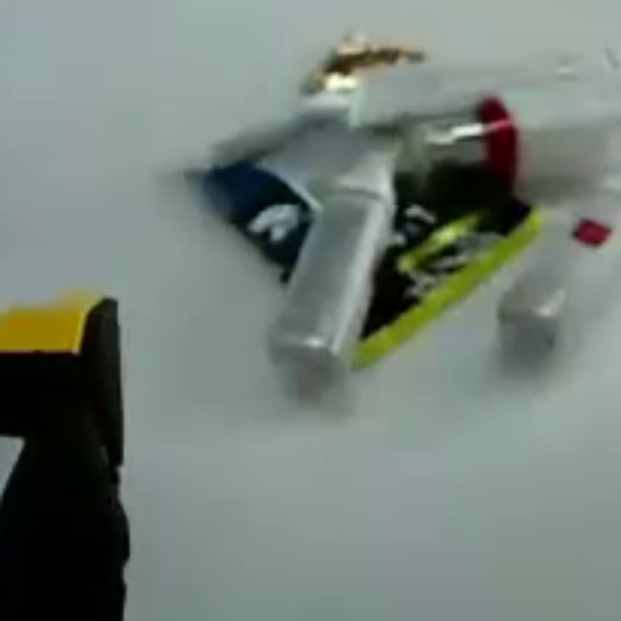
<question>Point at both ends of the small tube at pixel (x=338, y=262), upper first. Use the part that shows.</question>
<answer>(x=382, y=136) and (x=297, y=388)</answer>
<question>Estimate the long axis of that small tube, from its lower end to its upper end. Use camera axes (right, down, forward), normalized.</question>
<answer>[0.29, -0.81, 0.52]</answer>
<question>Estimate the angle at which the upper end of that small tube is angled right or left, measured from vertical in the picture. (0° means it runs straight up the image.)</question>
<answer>19 degrees right</answer>
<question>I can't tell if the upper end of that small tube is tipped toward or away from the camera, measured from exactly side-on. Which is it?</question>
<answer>away</answer>
